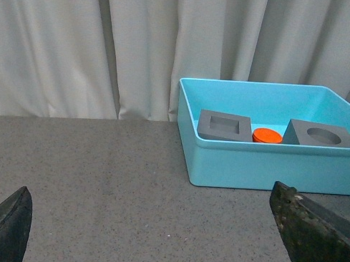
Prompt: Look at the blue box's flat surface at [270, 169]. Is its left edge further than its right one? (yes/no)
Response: no

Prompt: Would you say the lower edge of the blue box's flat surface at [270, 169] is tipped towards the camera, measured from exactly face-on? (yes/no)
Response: no

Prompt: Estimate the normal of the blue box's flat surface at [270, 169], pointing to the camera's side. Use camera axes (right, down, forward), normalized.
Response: (0.09, 0.62, -0.78)

